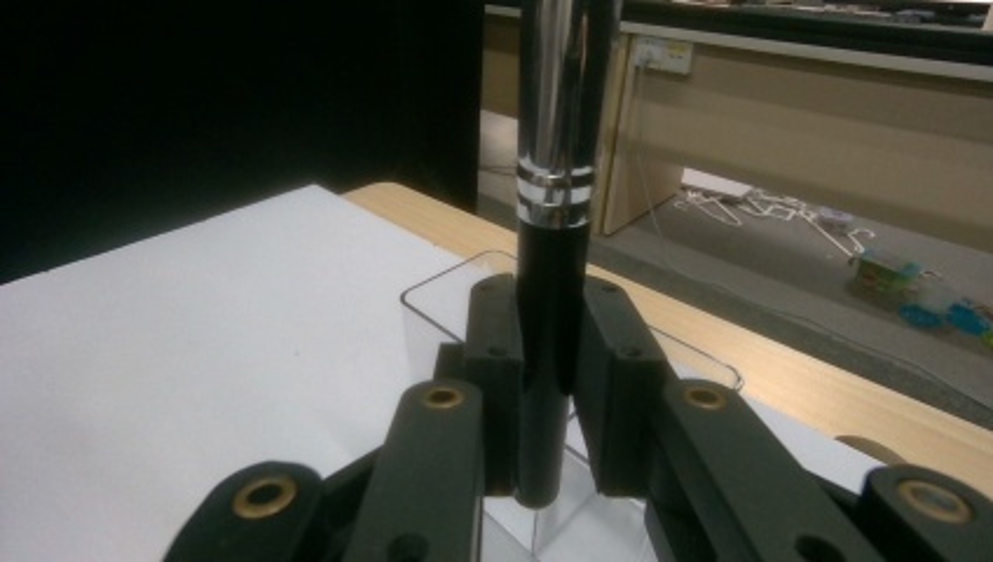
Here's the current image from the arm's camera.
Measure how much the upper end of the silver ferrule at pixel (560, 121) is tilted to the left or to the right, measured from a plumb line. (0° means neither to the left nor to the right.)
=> Left by 4°
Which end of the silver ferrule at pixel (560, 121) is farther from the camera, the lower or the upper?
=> Lower
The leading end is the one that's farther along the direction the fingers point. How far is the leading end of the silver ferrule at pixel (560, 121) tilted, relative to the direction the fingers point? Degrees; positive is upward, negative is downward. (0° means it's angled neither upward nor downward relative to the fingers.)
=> -75
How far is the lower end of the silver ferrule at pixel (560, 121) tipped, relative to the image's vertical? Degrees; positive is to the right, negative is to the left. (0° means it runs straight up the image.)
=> -3
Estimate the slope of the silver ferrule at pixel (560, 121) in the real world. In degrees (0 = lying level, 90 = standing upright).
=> 86°
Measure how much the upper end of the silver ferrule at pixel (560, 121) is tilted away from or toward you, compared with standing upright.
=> 0°
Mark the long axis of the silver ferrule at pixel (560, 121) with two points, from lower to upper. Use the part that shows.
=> (554, 228) and (567, 0)
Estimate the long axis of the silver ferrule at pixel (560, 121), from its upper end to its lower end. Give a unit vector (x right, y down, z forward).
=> (0.01, 0.84, 0.54)
